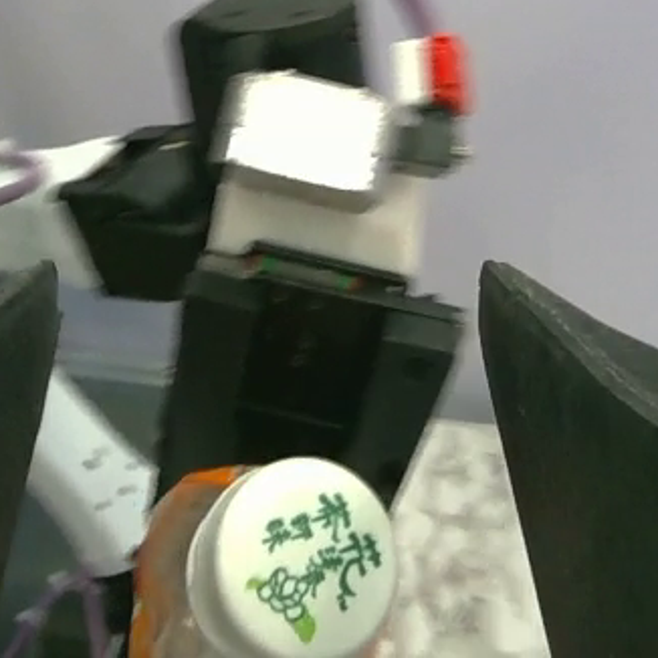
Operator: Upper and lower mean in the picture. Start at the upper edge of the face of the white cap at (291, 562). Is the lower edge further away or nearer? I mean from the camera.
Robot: nearer
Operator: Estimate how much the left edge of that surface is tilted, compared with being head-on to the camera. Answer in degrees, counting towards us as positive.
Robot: 16
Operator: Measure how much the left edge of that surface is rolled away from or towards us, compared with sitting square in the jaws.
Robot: towards us by 18°
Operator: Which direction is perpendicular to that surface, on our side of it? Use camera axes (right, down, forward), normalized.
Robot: (0.32, -0.41, -0.86)
